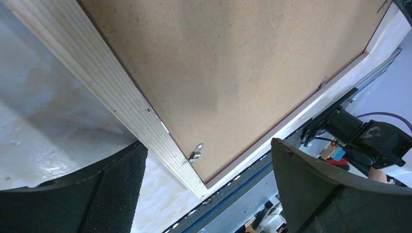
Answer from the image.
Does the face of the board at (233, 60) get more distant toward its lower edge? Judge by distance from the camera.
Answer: yes
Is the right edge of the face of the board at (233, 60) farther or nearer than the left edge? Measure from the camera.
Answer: farther
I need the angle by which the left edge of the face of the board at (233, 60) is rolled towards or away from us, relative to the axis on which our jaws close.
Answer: towards by 37°
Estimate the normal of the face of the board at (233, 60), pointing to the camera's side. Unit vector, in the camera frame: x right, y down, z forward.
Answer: x=0.59, y=0.60, z=-0.54
